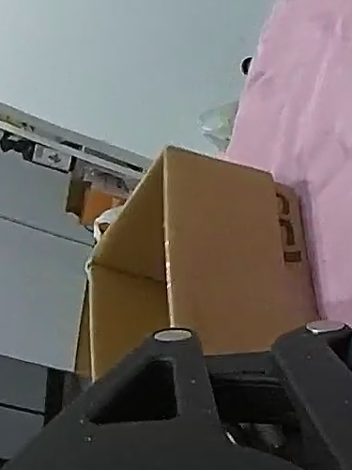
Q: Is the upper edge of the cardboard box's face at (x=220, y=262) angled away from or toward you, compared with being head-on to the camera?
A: away
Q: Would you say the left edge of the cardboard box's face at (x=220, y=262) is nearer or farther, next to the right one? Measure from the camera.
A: nearer
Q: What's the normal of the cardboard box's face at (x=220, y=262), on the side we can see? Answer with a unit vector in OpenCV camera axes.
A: x=0.33, y=-0.50, z=-0.80
